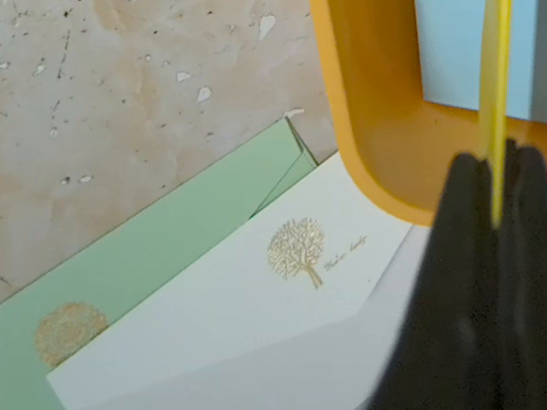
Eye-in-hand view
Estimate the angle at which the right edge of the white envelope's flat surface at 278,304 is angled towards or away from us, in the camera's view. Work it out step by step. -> Normal (right, down, forward): [0.04, 0.64, -0.76]
Result: Away by 5°
